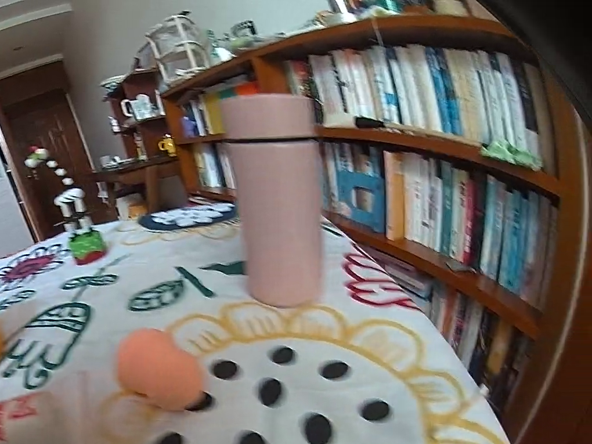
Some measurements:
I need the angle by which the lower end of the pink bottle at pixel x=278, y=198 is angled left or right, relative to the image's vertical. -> 8 degrees right
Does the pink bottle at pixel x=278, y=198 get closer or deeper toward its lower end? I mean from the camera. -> deeper
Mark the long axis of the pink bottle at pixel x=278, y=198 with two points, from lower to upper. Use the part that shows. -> x=286, y=306 and x=258, y=94
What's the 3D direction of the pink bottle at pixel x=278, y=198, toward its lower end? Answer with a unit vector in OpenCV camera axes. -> (0.03, 0.95, 0.32)
